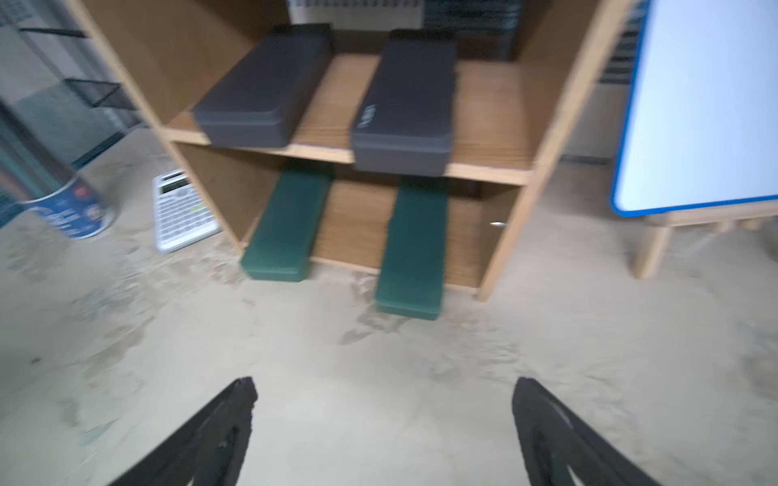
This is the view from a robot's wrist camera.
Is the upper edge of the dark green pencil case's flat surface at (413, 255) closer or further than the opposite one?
further
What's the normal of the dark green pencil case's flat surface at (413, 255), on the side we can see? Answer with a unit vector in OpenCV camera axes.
[-0.01, -0.65, -0.76]
